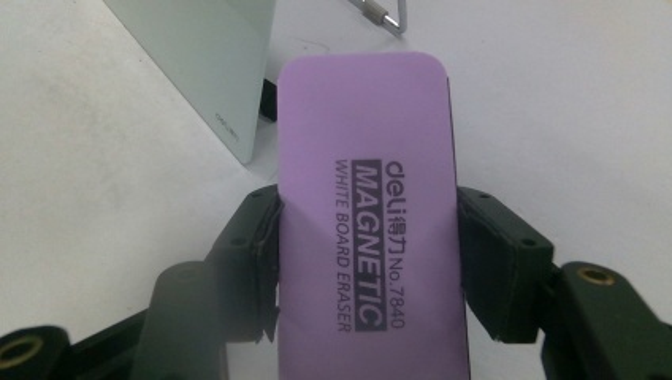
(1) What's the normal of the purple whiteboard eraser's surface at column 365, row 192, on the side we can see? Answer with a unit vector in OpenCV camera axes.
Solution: (-0.05, -0.09, -0.99)
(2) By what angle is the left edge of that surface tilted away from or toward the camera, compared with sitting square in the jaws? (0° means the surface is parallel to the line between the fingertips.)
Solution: 3 degrees away
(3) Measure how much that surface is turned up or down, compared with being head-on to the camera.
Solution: 5 degrees up
